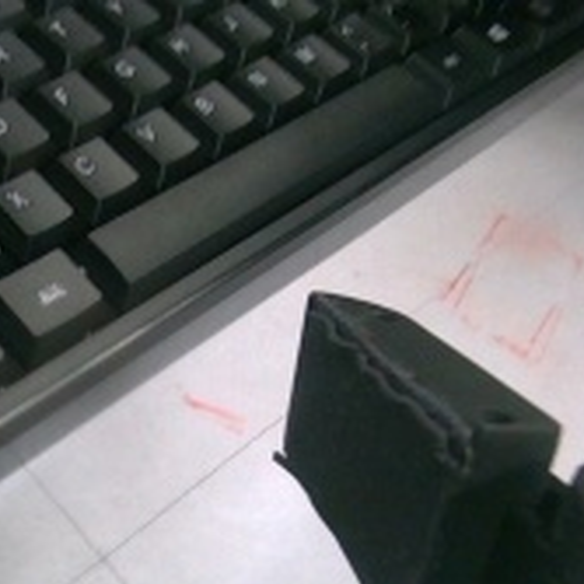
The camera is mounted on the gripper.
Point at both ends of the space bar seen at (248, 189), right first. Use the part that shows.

(426, 81) and (97, 282)

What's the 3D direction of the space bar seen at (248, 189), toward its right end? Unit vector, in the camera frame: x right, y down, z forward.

x=0.58, y=-0.43, z=0.70

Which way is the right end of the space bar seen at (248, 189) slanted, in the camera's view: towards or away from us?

Away from us.

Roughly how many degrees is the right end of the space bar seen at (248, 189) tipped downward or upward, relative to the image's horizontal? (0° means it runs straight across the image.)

31 degrees upward.

